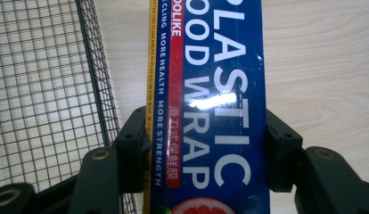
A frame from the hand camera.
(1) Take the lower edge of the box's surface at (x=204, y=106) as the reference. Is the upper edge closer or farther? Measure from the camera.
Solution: Farther
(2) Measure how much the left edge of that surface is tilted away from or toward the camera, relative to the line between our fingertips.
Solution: Toward the camera by 8 degrees
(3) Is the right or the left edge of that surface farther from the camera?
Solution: The right edge
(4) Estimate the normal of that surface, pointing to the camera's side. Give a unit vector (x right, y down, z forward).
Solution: x=0.15, y=-0.17, z=-0.97
